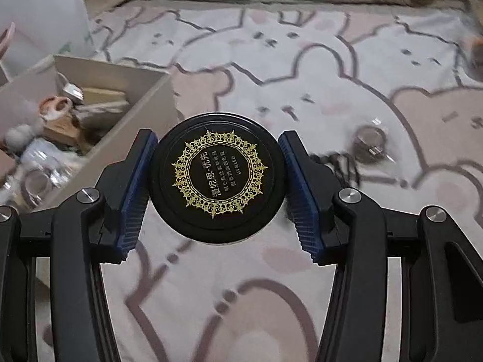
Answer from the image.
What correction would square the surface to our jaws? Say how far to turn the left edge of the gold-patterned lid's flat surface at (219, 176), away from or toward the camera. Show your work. Normal (right, down, forward): [0.06, -0.20, -0.98]
Line between the fingertips: [1.00, -0.01, 0.08]
Result: turn it 1 deg toward the camera
